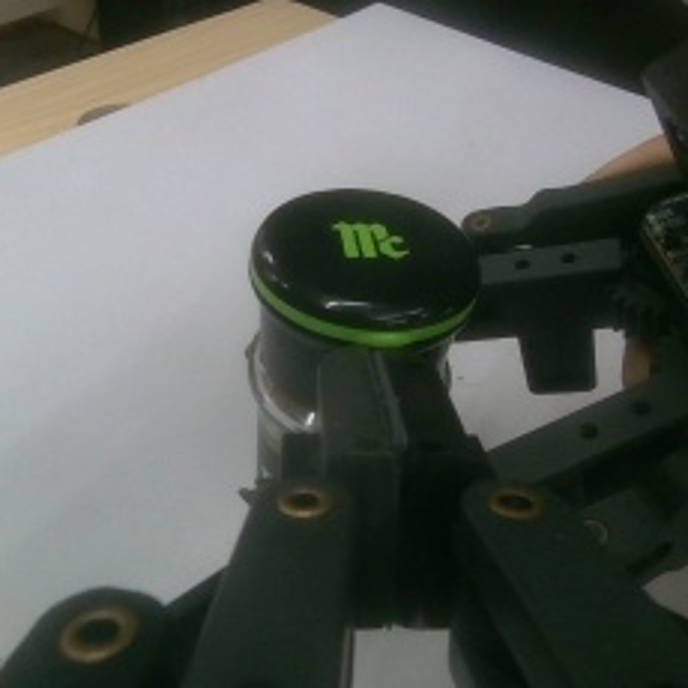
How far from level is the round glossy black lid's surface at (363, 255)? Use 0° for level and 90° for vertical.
3 deg
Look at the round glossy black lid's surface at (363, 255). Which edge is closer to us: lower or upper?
lower
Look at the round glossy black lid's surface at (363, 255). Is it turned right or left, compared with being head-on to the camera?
right
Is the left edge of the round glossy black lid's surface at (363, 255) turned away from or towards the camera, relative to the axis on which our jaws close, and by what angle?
towards by 6 deg
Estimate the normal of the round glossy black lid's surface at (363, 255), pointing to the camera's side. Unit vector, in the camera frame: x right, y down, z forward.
[0.14, -0.66, -0.74]
